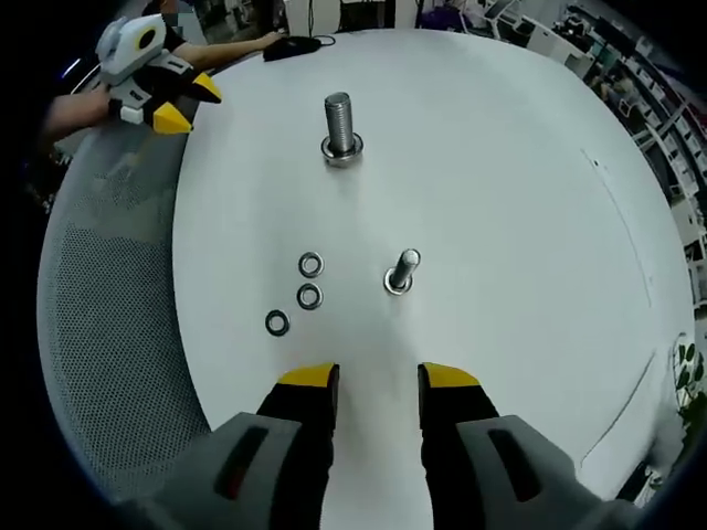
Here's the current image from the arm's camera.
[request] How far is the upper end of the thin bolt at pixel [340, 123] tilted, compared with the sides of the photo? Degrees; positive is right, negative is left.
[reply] -6
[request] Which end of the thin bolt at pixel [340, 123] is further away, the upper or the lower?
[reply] lower
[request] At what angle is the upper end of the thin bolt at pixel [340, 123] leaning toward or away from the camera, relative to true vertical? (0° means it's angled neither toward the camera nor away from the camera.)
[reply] away by 1°
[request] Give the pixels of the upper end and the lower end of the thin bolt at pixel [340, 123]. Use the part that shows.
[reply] [336, 92] and [343, 153]
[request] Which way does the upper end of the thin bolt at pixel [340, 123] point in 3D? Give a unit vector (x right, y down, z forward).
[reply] x=-0.05, y=-0.31, z=-0.95
